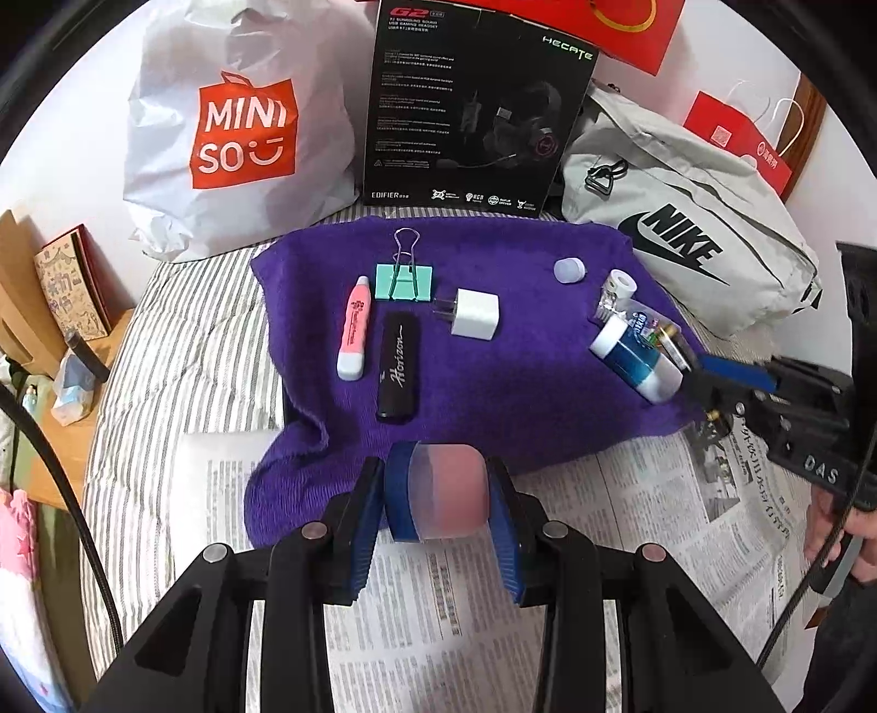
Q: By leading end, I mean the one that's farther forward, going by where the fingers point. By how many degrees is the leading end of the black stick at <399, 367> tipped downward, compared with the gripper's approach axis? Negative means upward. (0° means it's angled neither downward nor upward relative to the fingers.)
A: -43
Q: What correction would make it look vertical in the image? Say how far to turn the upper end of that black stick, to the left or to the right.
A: Turn it 3 degrees left.
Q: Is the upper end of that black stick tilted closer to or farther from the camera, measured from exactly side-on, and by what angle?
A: 35 degrees farther.
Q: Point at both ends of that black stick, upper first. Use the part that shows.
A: <402, 311> and <396, 423>
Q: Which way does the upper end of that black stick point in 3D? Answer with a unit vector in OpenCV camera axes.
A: x=-0.03, y=-0.81, z=0.59
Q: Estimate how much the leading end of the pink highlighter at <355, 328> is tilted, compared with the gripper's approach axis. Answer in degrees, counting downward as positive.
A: -43
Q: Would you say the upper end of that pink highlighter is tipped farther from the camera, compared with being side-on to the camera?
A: Yep.
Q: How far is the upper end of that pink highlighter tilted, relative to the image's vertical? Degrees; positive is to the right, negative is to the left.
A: 8
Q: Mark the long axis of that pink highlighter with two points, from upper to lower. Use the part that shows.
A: <363, 275> and <348, 380>
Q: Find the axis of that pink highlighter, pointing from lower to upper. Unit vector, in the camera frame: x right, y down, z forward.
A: x=-0.04, y=-0.81, z=0.59
